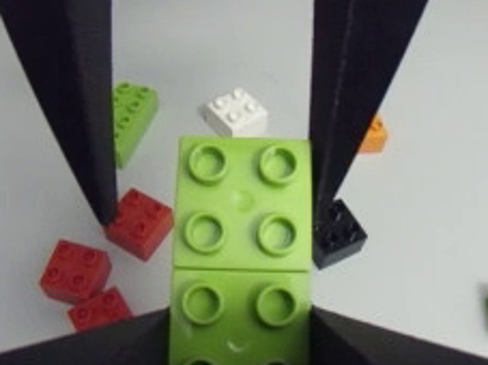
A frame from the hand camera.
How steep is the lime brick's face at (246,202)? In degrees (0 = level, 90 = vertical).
21 degrees
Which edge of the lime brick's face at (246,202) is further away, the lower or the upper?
the upper edge
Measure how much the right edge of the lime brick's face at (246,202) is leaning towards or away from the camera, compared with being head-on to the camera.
towards the camera by 1 degree
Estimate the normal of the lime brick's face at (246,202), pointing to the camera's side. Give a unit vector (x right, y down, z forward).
(-0.02, -0.29, -0.96)
